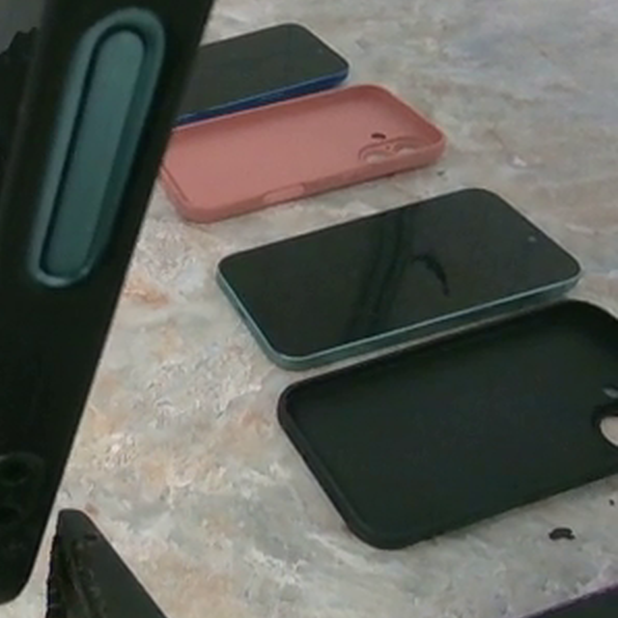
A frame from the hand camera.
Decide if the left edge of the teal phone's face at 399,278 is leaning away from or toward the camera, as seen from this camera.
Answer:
toward the camera
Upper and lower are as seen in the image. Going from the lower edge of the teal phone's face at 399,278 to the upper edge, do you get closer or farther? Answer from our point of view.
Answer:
farther
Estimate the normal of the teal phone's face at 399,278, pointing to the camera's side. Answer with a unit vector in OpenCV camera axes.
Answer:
(0.13, -0.69, -0.72)
